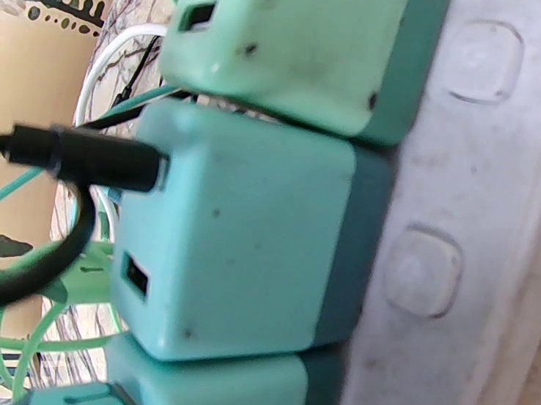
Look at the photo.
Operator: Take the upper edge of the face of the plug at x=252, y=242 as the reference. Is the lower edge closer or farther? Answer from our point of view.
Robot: Farther
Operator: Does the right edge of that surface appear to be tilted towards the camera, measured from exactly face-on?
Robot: No
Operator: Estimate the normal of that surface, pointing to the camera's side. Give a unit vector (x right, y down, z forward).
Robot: [0.56, 0.24, -0.79]
